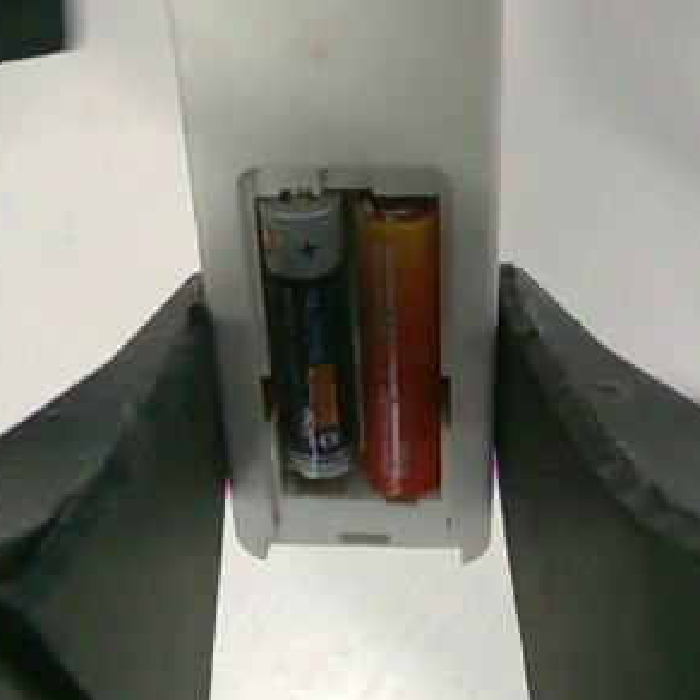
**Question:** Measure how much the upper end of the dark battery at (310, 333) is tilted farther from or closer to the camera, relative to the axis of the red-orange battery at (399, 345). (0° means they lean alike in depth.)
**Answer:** 0 deg

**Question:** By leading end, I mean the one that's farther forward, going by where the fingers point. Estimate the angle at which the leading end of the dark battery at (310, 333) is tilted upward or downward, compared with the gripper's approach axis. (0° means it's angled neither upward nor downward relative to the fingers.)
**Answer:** 67 deg up

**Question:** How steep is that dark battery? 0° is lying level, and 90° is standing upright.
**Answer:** 25 deg

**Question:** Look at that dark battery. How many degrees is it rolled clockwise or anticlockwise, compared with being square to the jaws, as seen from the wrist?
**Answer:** 2 deg anticlockwise

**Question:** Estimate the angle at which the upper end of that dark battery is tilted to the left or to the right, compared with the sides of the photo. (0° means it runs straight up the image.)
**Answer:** 4 deg left

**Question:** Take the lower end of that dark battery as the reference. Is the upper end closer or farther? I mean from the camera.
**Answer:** Closer

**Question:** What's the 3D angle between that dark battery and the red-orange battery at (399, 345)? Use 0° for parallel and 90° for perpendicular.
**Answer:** 1 deg

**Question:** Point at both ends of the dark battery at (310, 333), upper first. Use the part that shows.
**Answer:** (300, 194) and (321, 478)

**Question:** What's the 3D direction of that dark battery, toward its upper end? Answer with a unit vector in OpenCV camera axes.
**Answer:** x=-0.05, y=-0.79, z=-0.61

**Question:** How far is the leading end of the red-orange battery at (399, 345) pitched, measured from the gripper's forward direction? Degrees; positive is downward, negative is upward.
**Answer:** -66

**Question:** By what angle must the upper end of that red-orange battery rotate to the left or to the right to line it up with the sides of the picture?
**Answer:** Turn it 2 deg right

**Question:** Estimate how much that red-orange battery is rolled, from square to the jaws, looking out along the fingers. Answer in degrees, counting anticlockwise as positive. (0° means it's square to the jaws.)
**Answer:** 3

